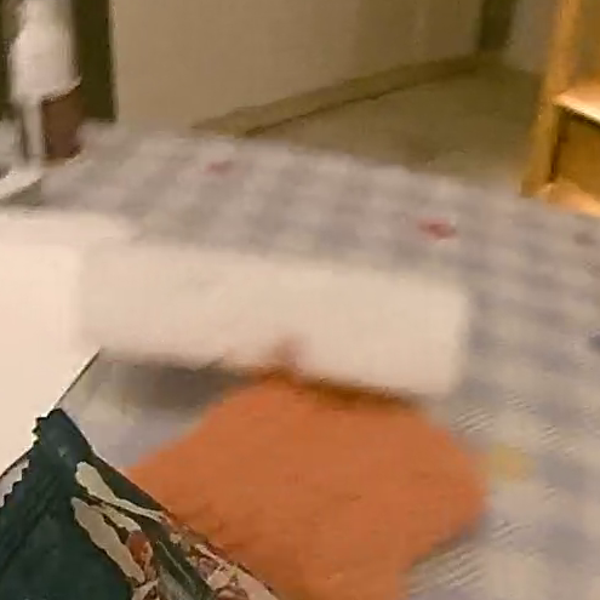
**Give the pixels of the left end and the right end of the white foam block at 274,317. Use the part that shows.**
80,290 and 466,353

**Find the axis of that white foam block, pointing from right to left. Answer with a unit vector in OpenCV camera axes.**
x=-0.98, y=-0.16, z=0.10

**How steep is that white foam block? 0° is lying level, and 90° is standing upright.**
1 deg

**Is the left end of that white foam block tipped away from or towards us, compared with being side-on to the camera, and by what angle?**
8 deg away from us

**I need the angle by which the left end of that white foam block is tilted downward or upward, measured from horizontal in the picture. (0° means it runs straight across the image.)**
9 deg upward

